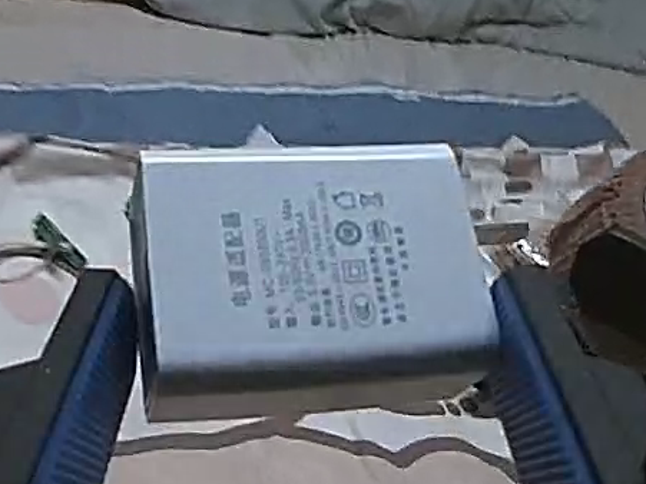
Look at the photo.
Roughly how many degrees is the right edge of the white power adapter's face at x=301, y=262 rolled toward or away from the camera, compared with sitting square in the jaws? Away from the camera by 9°.
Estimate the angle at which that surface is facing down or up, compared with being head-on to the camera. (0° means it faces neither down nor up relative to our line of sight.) Up by 20°.
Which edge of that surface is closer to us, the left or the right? The left edge.
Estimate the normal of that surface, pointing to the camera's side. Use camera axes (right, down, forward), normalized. [0.18, -0.37, -0.91]
